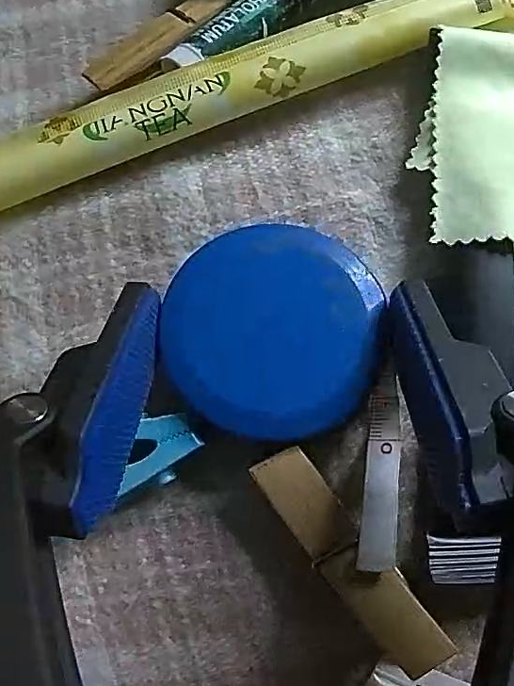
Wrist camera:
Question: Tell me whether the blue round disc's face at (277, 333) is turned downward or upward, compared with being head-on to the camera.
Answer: up

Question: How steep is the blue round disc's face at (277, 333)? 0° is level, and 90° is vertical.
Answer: 5 deg

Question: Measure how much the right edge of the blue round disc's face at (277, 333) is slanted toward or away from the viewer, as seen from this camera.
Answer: away by 5 deg

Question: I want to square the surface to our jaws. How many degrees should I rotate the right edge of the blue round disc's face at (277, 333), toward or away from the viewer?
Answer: turn it toward the viewer by 4 deg

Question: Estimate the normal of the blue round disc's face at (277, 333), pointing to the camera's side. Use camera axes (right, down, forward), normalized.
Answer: (0.05, -0.28, -0.96)

